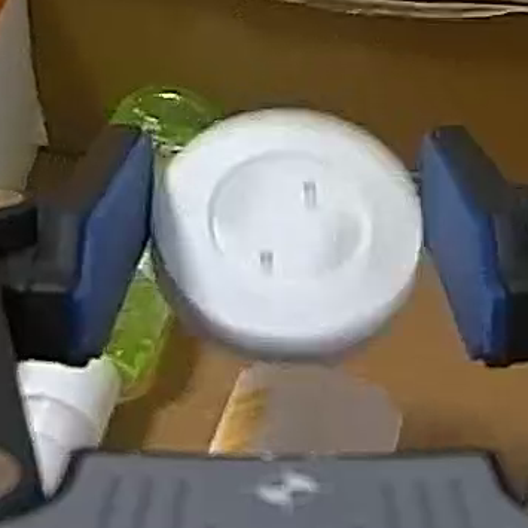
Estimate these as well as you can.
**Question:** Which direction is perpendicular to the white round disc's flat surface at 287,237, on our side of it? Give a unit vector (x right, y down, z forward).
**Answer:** x=0.02, y=-0.41, z=-0.91

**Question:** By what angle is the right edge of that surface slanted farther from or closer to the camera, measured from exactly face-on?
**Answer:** Farther by 2°.

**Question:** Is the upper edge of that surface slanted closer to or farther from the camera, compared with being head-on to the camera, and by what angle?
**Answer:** Farther by 26°.

